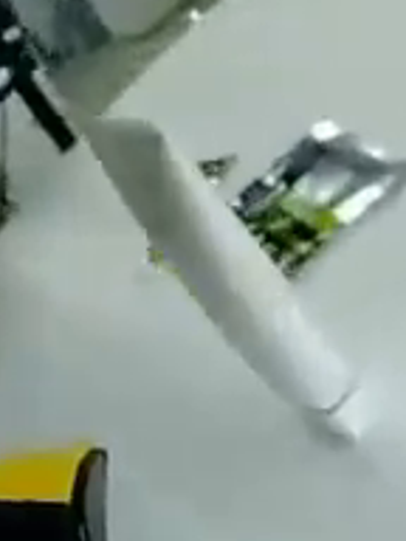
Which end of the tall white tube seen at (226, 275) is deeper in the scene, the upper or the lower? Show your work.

Ends: lower (359, 430); upper (103, 113)
Axis, upper to lower (right, down, forward): x=0.54, y=0.65, z=0.55
Result: The lower end

